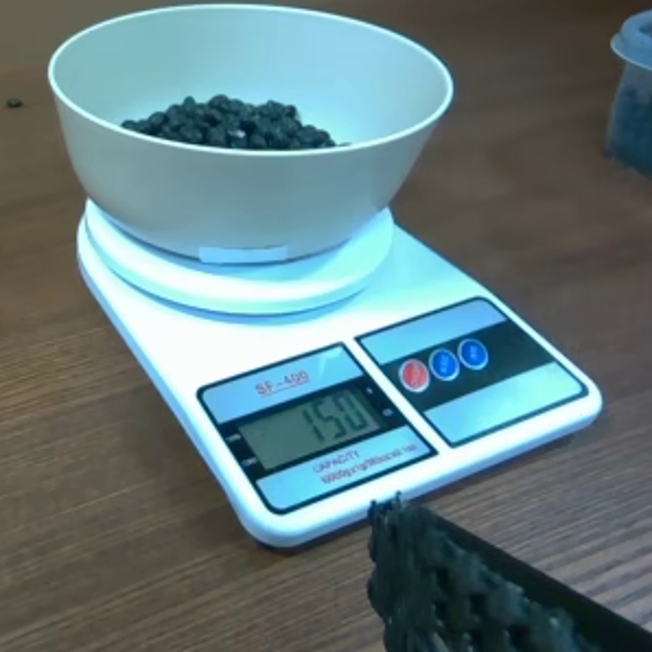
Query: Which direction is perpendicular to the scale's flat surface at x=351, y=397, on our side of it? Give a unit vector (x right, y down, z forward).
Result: x=0.25, y=-0.67, z=-0.70
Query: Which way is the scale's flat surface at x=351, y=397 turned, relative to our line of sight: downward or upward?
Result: Up.
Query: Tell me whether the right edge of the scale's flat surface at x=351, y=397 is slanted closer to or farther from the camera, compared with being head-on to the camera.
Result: Farther.
